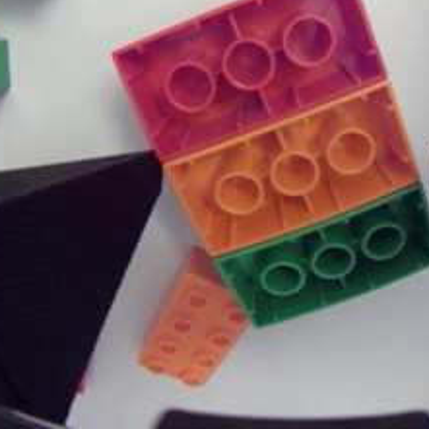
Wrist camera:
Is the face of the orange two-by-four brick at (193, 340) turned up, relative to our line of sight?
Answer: no
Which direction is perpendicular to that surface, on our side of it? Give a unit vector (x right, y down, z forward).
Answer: x=-0.06, y=0.49, z=-0.87
